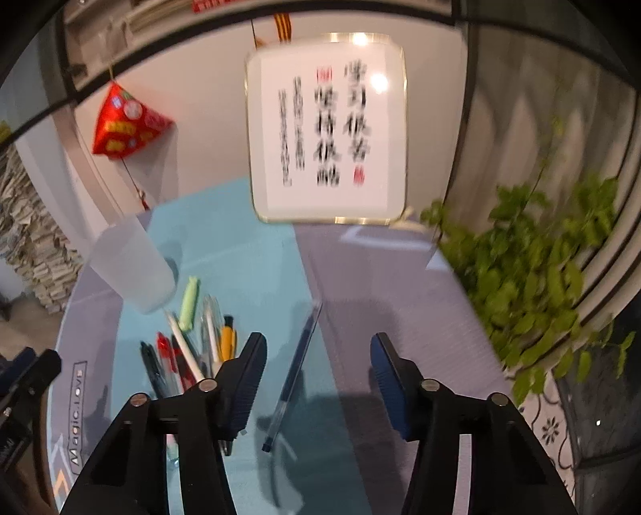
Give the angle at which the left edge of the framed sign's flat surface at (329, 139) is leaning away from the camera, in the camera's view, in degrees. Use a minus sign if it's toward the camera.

6

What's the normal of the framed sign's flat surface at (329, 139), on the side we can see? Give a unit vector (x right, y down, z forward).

[-0.14, 0.39, -0.91]

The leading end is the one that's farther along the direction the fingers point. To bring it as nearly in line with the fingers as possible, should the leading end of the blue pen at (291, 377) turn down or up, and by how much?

Turn it 38° down

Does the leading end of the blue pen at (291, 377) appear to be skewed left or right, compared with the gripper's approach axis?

Right

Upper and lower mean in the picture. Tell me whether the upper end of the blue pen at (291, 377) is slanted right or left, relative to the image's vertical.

Right

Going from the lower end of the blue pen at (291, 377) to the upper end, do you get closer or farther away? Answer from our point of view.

Farther away

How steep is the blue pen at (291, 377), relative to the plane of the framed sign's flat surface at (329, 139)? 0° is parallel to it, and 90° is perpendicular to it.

64°

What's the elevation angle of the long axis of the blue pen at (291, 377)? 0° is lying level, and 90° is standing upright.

0°

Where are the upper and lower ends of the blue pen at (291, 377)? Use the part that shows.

(318, 301) and (265, 451)

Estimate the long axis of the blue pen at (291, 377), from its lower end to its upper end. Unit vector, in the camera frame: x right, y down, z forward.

[0.28, -0.73, 0.63]

